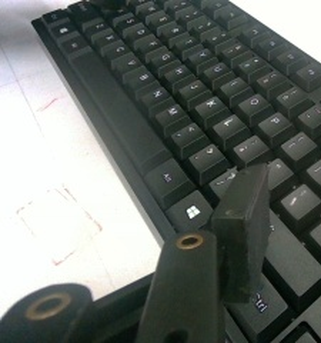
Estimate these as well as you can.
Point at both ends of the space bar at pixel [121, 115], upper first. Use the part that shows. [80, 55] and [156, 167]
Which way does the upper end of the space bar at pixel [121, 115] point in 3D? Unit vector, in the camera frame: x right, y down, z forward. x=-0.39, y=-0.63, z=0.67
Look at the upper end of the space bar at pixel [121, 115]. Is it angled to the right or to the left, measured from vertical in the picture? To the left.
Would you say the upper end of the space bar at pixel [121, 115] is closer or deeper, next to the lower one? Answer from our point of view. Deeper.
